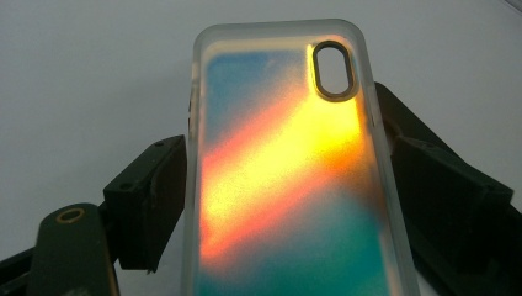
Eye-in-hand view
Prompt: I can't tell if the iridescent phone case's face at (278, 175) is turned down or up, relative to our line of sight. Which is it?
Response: Up

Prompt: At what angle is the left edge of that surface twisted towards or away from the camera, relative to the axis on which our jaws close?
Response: Away from the camera by 2 deg

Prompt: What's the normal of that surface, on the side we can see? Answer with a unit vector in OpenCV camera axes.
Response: [-0.04, -0.27, -0.96]

